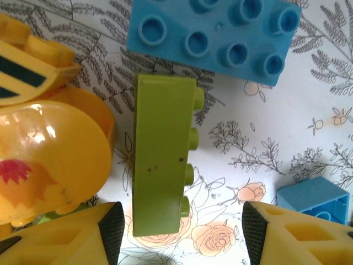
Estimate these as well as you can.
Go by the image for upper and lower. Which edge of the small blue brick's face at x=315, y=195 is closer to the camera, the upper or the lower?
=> Lower.
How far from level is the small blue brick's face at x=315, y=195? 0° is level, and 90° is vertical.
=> 88 degrees.
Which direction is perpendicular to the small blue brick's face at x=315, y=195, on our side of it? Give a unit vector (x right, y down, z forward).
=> [-0.26, -0.91, -0.33]
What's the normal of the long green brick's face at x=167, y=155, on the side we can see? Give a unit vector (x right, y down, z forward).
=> [0.22, 0.30, -0.93]
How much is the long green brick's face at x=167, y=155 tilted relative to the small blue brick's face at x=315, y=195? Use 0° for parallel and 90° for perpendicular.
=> 89 degrees.
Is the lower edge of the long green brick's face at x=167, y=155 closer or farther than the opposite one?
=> Farther.
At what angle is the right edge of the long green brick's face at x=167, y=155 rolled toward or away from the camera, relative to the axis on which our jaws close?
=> Away by 14 degrees.
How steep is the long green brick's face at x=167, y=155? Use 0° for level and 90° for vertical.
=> 2 degrees.
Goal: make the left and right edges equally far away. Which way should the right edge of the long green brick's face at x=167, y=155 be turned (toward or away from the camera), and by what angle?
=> Turn it toward the camera by 12 degrees.
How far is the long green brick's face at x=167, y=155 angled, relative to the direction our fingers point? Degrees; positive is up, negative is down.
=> 8
